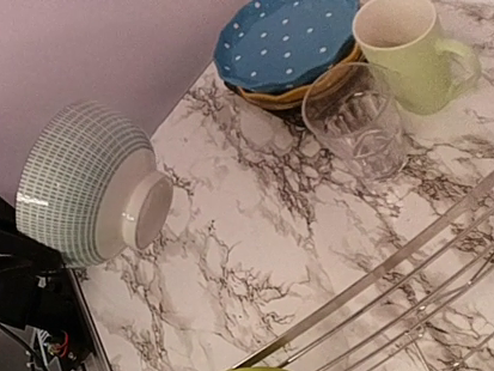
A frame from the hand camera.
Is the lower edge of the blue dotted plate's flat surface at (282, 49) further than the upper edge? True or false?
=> False
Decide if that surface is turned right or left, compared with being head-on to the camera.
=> Left
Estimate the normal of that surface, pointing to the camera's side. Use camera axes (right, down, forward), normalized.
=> [-0.48, -0.51, -0.71]
